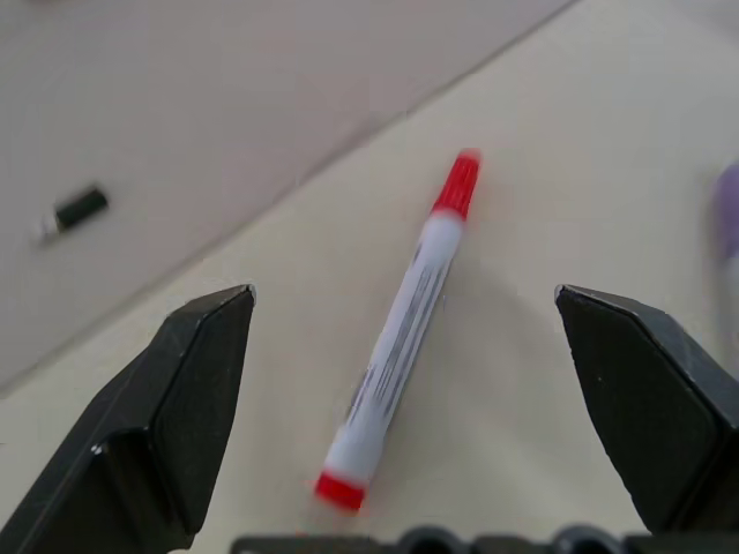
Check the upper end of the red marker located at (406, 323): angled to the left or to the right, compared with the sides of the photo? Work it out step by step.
Ends: upper (473, 149); lower (335, 505)
Result: Right

